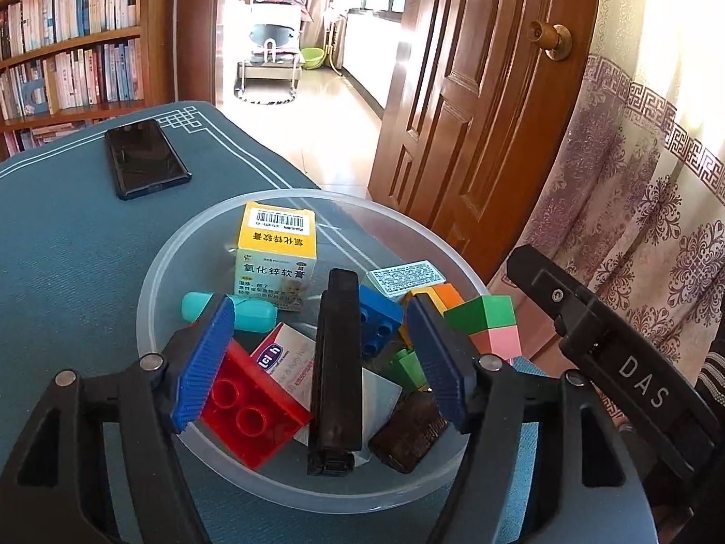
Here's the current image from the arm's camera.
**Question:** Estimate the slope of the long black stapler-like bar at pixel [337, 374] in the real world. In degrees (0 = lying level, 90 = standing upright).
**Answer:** 3°

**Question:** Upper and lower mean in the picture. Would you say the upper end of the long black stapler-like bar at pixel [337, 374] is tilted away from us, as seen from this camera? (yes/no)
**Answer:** yes

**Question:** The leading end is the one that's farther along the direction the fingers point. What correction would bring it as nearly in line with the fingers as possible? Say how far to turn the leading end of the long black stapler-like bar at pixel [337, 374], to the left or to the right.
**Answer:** turn it left by 4°

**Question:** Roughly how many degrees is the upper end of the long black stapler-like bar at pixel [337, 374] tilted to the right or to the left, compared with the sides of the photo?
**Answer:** right by 2°

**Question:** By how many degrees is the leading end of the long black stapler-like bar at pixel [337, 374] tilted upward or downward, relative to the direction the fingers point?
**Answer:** up by 21°

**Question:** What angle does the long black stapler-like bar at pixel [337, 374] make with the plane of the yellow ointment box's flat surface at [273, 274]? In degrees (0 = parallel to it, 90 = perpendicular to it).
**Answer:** 84°

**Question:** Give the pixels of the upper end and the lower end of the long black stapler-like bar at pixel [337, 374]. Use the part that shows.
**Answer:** [340, 269] and [333, 476]

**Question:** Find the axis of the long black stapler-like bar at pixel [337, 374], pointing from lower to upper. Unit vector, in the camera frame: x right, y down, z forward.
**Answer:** (-0.04, -0.72, 0.69)

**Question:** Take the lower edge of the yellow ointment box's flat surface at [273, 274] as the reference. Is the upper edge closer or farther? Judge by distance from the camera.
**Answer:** closer

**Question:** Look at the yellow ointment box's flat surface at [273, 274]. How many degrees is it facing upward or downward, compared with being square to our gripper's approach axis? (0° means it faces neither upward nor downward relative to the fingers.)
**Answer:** down by 20°

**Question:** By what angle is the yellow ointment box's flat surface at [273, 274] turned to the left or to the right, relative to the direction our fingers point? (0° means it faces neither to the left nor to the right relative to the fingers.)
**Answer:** right by 2°

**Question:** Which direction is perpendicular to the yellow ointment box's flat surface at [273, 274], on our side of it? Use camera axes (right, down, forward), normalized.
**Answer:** (0.15, 0.71, -0.69)

